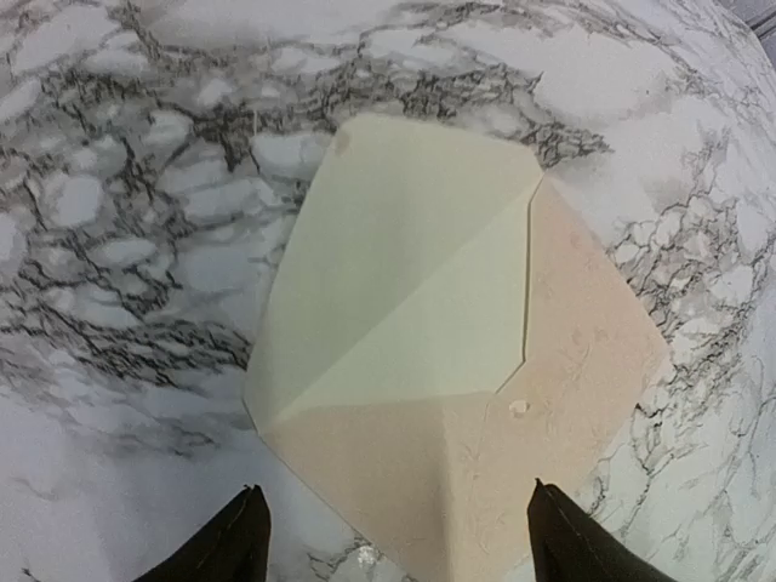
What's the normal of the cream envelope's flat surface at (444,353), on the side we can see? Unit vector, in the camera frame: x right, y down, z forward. x=0.25, y=-0.18, z=-0.95
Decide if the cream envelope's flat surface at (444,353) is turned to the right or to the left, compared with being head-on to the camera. to the right
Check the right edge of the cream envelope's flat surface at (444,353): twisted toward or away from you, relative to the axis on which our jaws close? away from me
